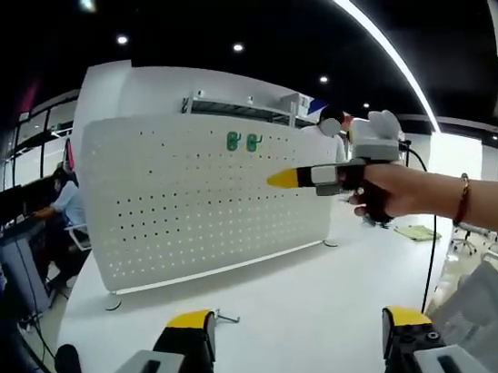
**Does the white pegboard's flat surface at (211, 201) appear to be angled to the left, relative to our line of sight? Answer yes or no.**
No

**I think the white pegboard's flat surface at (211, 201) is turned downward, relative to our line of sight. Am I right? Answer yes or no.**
Yes

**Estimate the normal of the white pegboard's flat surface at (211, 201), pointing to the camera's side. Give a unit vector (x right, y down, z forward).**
[0.46, 0.12, -0.88]

